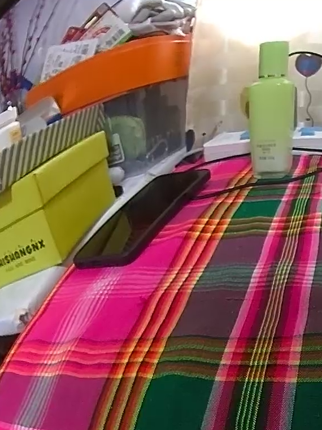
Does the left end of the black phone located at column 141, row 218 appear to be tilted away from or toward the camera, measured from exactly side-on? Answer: Toward the camera.
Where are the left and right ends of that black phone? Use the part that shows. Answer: column 84, row 277 and column 206, row 166
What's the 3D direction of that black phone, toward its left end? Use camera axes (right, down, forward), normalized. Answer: [-0.58, 0.50, -0.64]
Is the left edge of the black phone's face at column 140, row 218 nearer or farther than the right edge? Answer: Farther.
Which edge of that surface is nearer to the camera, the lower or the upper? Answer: The lower edge.
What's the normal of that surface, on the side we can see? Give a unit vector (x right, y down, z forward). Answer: [-0.33, -0.87, -0.38]
